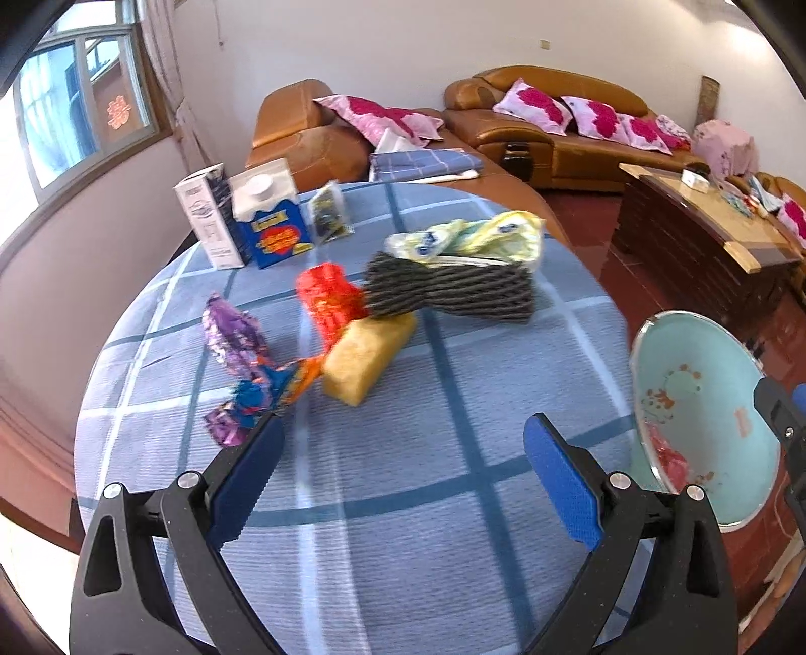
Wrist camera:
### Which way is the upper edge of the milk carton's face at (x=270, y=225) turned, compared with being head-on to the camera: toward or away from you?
Toward.

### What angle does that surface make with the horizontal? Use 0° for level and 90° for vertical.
89°.

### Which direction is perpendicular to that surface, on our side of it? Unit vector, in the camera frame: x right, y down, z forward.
x=0.42, y=0.62, z=-0.66

